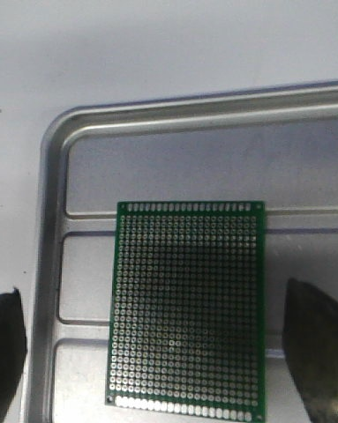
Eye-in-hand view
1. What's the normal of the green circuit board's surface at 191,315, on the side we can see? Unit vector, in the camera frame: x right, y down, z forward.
x=-0.21, y=-0.19, z=-0.96
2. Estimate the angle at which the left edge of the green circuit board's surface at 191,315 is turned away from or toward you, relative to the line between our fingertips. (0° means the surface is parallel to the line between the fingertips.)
Away from me by 14 deg.
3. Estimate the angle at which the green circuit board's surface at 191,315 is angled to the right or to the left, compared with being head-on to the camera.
To the left by 9 deg.
